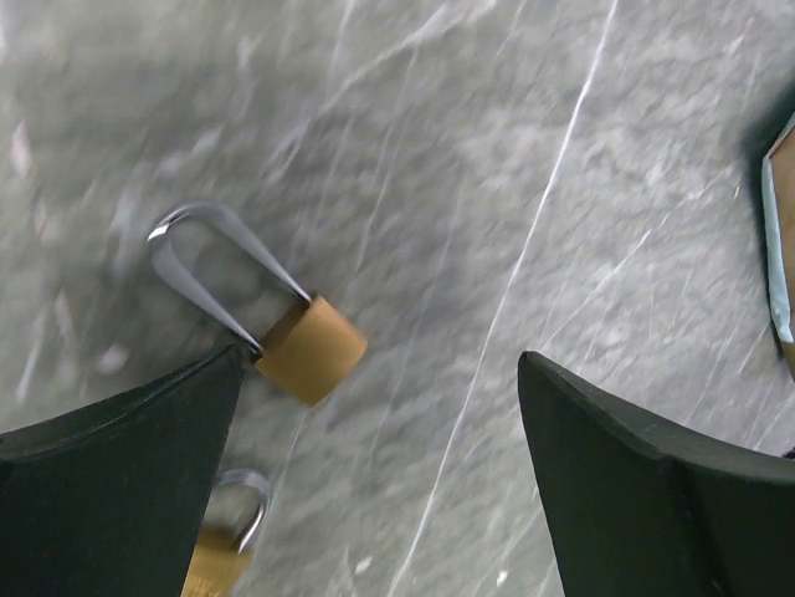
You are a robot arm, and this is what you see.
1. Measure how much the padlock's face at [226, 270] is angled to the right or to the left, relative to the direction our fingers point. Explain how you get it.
Normal (right, down, forward): [0.52, 0.29, -0.80]
Fingers: [0.01, -0.77, 0.64]
Result: Right by 36°.
